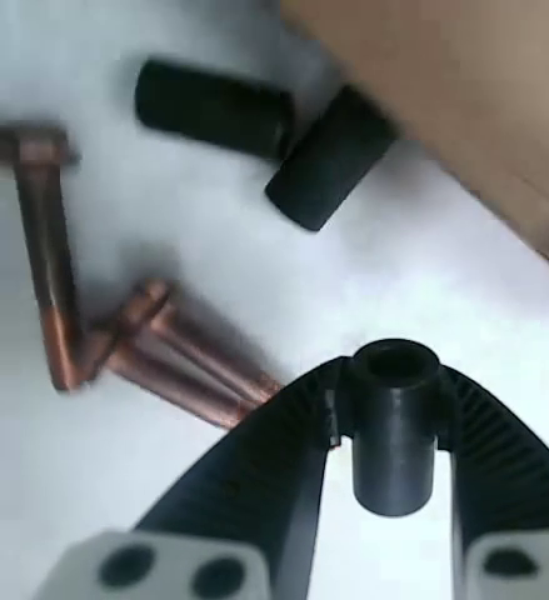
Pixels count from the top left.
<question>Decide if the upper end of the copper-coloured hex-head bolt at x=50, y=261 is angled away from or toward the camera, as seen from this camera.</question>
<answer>toward</answer>
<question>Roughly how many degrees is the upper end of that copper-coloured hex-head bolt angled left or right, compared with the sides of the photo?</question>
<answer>left by 8 deg</answer>
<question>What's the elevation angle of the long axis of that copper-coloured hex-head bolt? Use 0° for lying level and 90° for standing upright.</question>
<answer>6 deg</answer>
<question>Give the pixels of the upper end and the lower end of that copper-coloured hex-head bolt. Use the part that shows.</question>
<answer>x=30, y=125 and x=69, y=391</answer>
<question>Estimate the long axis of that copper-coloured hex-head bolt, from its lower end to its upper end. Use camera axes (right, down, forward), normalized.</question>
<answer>(-0.03, -0.95, -0.30)</answer>
